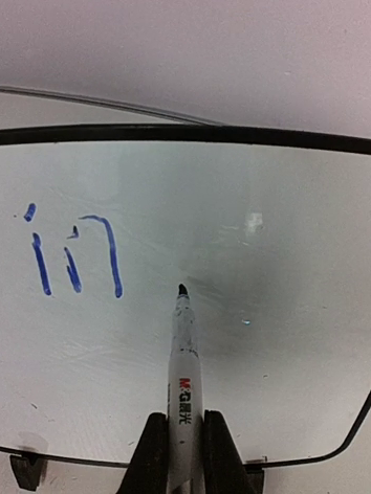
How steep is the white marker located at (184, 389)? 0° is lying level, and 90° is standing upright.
22°
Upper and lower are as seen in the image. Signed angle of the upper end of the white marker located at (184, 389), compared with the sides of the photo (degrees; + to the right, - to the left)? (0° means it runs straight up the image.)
-1
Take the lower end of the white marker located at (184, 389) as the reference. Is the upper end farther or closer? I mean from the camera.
farther
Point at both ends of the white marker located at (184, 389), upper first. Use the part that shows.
(183, 285) and (186, 493)
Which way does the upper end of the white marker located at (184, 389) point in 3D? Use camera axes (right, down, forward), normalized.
x=-0.01, y=-0.48, z=0.88
